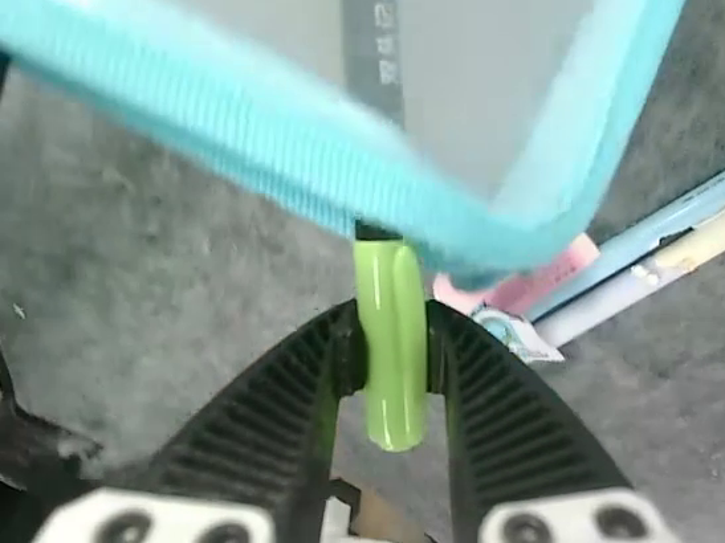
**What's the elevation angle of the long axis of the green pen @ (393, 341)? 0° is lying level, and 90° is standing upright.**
13°

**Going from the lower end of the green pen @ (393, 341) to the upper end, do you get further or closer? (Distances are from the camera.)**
closer

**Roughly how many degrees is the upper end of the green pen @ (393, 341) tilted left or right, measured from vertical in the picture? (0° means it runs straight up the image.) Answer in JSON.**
{"direction": "left", "degrees": 3}

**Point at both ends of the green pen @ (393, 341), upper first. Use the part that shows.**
(389, 237) and (398, 451)

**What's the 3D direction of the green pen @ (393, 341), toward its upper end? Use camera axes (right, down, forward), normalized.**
[-0.06, -0.97, -0.23]

